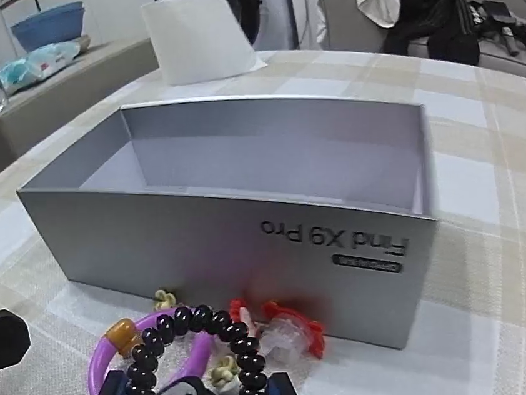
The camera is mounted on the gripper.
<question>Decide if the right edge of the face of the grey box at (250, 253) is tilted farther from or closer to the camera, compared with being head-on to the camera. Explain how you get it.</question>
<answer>Normal (right, down, forward): x=-0.31, y=0.55, z=-0.78
Result: closer to the camera</answer>
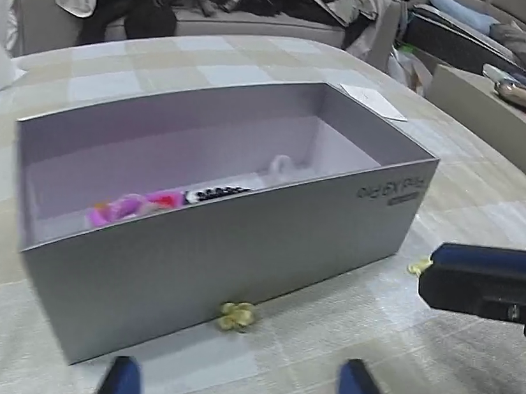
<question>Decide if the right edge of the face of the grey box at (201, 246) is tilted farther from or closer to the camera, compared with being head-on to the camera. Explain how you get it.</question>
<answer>Normal (right, down, forward): x=0.49, y=0.56, z=-0.67
Result: farther from the camera</answer>
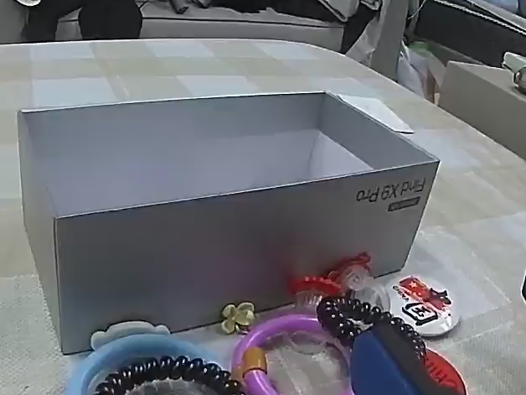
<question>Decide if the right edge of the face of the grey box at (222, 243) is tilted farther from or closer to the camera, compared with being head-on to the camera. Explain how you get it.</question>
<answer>Normal (right, down, forward): x=0.52, y=0.48, z=-0.71
Result: farther from the camera</answer>
